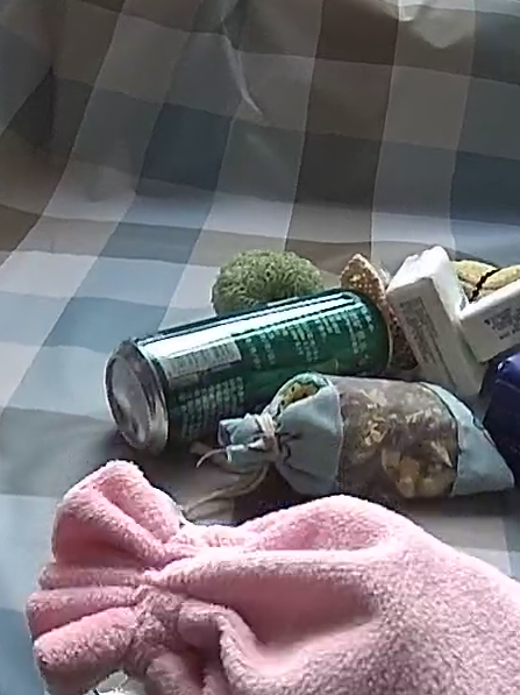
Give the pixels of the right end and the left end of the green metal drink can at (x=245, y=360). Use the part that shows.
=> (x=380, y=310) and (x=111, y=415)
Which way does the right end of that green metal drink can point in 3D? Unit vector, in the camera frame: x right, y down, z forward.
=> x=0.81, y=-0.30, z=0.50
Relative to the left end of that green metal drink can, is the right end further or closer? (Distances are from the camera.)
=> further
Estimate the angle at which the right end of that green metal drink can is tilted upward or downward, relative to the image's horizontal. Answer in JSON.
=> {"direction": "up", "degrees": 21}
